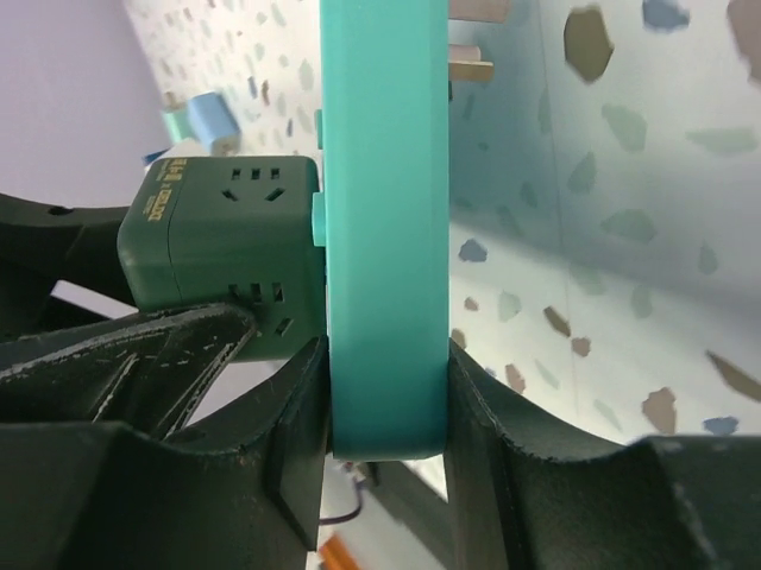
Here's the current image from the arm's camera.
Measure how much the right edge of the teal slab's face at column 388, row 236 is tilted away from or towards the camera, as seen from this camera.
0°

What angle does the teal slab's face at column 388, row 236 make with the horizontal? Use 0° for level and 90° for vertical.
61°

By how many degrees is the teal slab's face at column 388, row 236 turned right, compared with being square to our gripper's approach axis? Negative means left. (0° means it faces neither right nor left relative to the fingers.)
1

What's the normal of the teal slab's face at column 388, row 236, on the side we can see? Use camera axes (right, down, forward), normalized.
x=-0.01, y=0.12, z=-0.99

